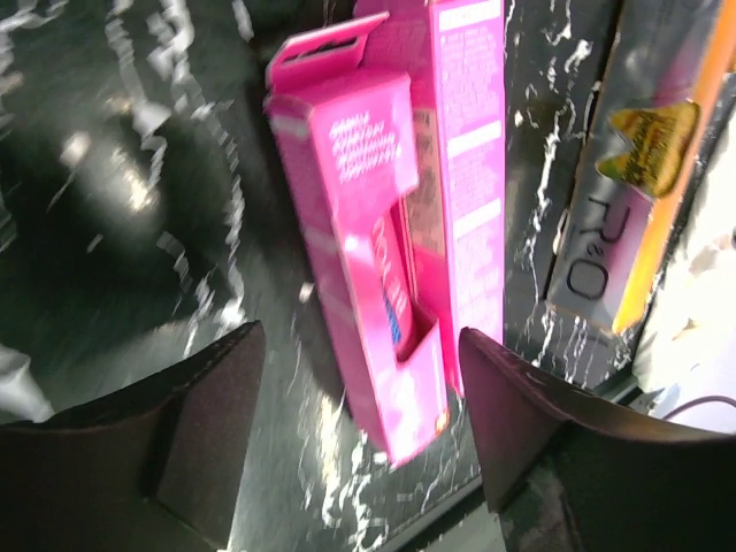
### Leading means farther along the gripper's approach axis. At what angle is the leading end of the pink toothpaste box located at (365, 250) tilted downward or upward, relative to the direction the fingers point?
72° up.

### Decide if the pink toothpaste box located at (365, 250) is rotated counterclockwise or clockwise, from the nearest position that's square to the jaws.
CCW.

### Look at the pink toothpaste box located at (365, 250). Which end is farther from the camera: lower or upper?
Lower.

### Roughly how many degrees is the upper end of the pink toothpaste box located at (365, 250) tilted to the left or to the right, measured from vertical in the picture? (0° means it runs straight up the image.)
12° left.

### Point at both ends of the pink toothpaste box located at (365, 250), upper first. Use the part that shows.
(318, 27) and (409, 462)

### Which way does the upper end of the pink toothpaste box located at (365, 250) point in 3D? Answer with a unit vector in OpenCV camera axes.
x=-0.18, y=-0.84, z=-0.51

